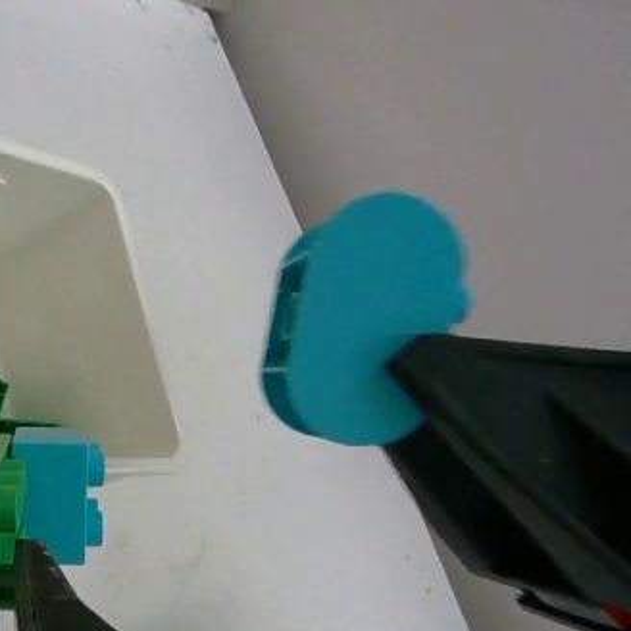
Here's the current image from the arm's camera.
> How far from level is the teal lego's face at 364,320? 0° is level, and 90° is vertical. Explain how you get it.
Normal (right, down, forward): (0.31, -0.02, -0.95)
Up: (0.80, -0.44, -0.41)
Result: 49 degrees
